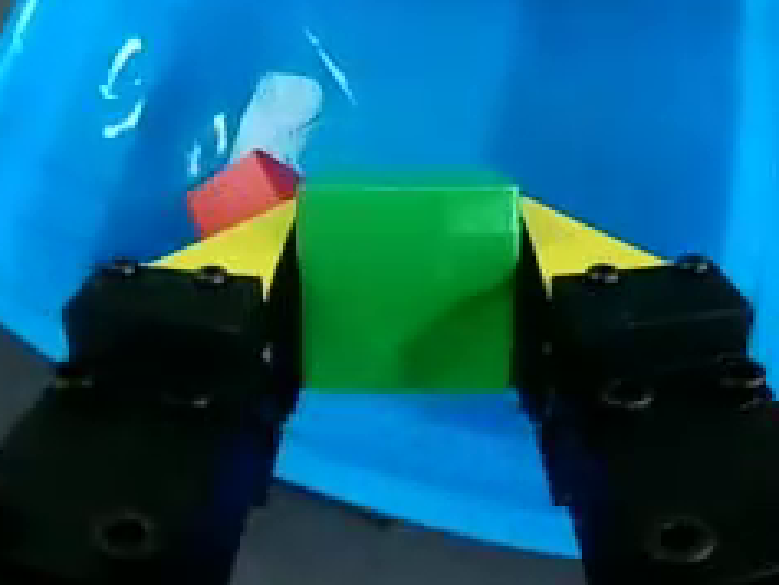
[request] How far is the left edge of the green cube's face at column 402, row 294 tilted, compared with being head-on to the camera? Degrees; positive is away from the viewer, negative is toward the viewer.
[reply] 2
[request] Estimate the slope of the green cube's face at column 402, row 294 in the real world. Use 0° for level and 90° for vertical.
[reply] 29°
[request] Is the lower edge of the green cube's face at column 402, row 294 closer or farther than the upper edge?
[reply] farther
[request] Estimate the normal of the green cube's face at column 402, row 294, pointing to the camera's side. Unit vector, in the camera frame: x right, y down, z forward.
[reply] x=-0.05, y=0.31, z=-0.95
